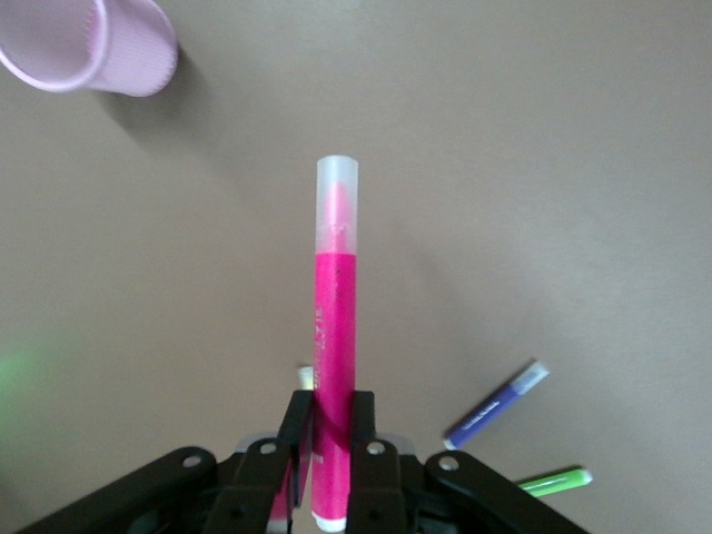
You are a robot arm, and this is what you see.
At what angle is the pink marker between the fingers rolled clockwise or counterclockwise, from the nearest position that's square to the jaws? Clockwise by 1 deg.
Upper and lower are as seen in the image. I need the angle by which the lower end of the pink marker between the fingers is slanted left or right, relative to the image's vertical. Left by 1 deg.
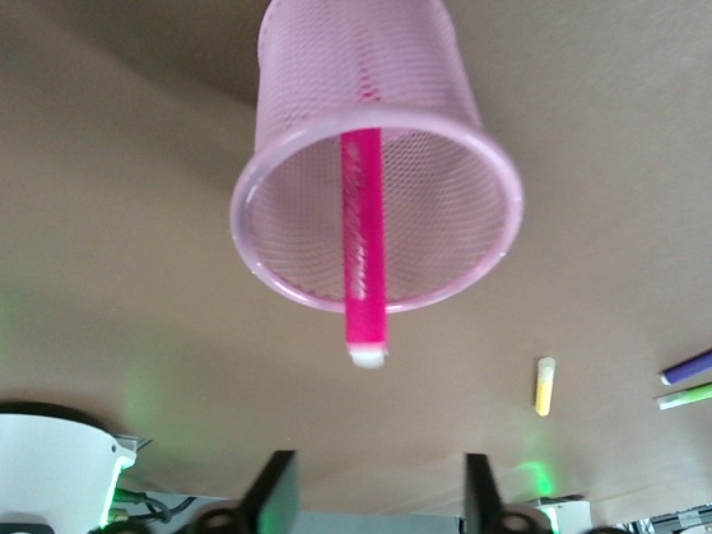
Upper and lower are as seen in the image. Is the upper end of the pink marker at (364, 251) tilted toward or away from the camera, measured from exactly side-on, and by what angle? 0 deg.
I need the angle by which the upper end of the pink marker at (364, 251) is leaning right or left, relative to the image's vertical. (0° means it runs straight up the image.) Left by 3 deg.
